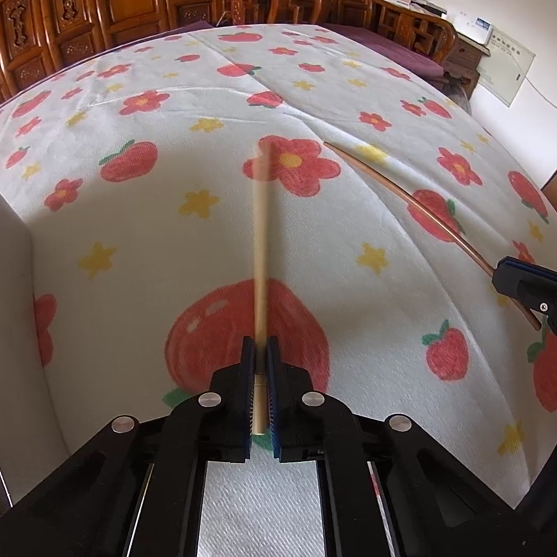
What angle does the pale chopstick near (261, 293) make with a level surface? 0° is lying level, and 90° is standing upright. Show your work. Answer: Ends: lower (260, 434); upper (261, 151)
Axis, upper to lower (right, down, forward): [0.03, 0.88, -0.47]
Up: [0.10, -0.44, -0.89]
Result: 2 degrees.
